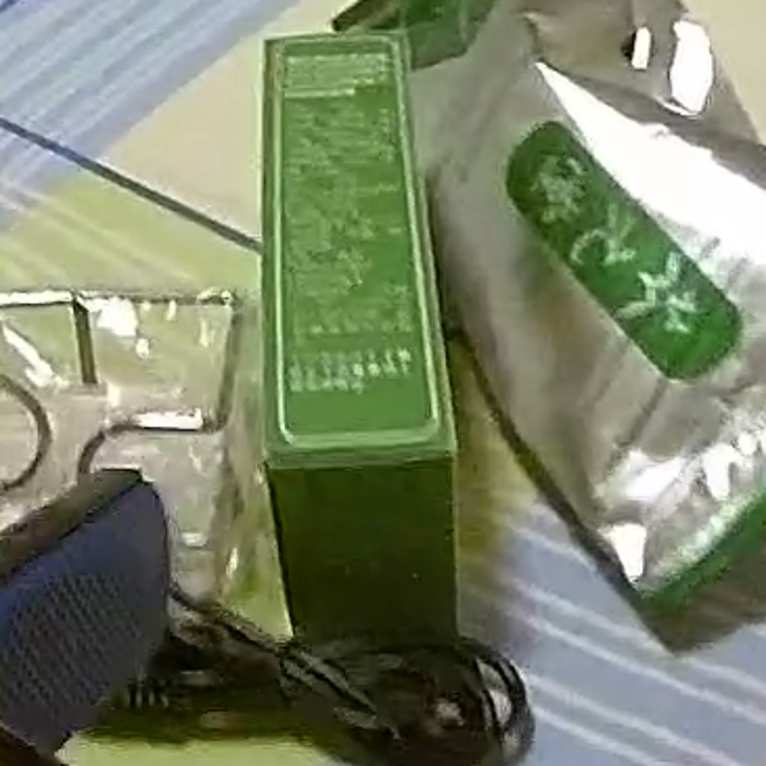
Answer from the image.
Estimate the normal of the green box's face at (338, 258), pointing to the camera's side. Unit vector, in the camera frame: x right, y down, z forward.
(-0.06, -0.67, -0.74)

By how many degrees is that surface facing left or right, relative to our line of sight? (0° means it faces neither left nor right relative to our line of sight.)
Left by 6 degrees.

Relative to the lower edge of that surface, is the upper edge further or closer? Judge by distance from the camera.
Further.

